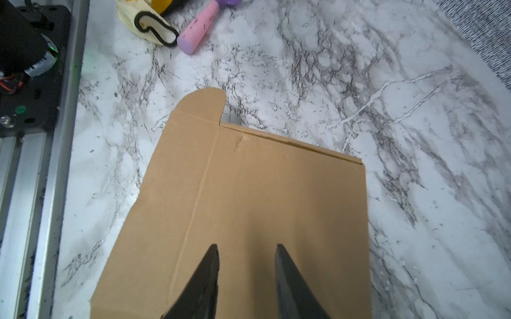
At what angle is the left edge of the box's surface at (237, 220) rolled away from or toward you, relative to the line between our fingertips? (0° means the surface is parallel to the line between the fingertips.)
Toward me by 7°.
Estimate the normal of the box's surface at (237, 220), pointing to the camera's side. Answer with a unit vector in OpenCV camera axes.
[0.17, -0.34, -0.92]
